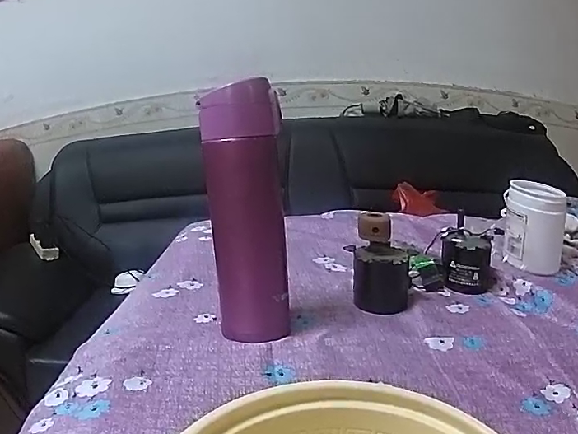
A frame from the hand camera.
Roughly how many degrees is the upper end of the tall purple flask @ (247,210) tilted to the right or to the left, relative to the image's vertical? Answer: 6 degrees to the left
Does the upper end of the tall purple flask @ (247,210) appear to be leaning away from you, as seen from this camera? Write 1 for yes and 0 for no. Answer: 0
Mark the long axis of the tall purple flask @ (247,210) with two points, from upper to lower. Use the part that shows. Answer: (231,79) and (257,343)
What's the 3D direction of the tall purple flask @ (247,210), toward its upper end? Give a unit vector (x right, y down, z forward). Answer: [-0.05, -0.99, -0.15]
